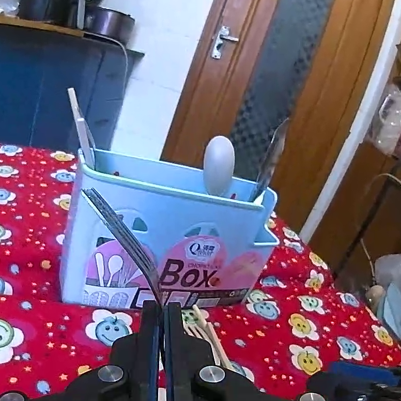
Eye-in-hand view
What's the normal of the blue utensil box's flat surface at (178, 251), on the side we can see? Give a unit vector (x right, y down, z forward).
x=0.40, y=0.43, z=-0.81
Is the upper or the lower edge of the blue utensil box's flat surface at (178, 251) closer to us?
Upper.
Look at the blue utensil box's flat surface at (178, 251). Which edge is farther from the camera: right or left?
Right.
